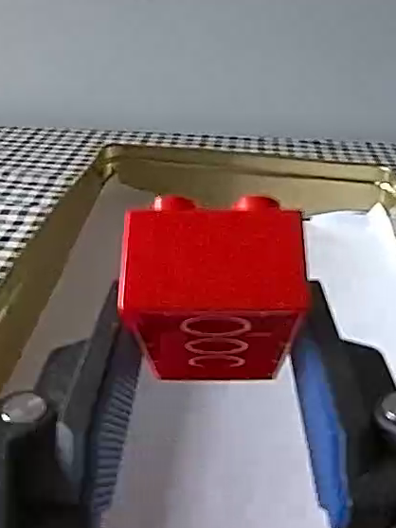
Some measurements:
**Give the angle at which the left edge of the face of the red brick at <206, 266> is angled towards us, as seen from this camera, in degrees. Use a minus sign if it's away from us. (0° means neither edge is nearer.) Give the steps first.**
Normal (right, down, forward): (0.05, -0.29, -0.96)
Result: 4

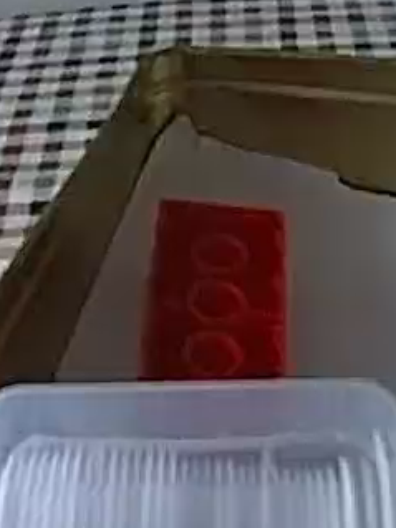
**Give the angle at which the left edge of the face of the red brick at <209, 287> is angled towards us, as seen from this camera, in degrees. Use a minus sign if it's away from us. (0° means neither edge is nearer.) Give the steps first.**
Normal (right, down, forward): (0.03, -0.73, -0.69)
Result: 3

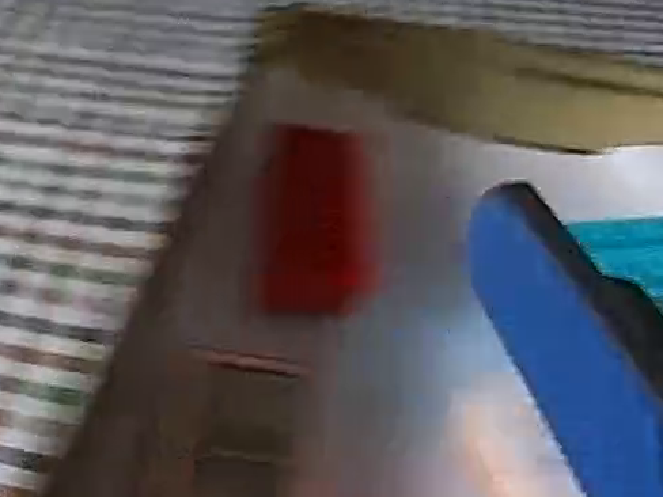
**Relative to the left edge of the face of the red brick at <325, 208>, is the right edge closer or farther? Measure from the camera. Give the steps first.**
Normal (right, down, forward): (0.22, -0.60, -0.77)
Result: farther

